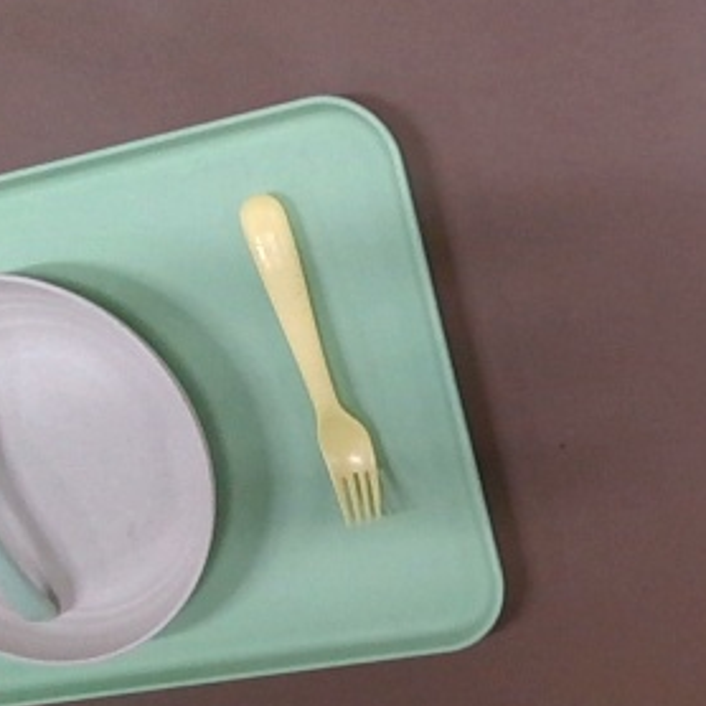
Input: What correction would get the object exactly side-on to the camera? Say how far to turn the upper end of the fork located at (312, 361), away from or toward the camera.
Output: turn it 6 degrees away from the camera
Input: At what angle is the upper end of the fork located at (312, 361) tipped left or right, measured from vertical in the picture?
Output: 20 degrees left
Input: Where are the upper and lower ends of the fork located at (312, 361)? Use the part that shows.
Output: (253, 196) and (369, 520)
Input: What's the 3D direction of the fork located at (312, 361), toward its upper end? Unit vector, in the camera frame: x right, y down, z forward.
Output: (-0.32, -0.94, -0.11)
